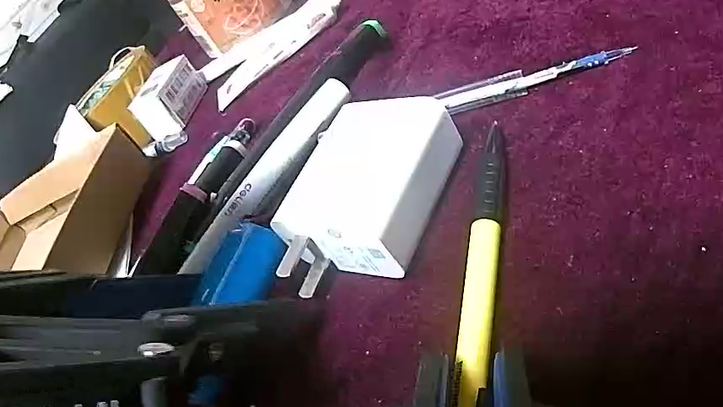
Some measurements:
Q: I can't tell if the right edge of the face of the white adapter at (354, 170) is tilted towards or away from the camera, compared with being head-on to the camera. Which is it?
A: Towards.
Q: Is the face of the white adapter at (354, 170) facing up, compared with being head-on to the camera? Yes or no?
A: Yes.
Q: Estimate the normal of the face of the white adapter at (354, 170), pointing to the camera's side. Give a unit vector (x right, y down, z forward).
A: (-0.48, -0.59, -0.65)
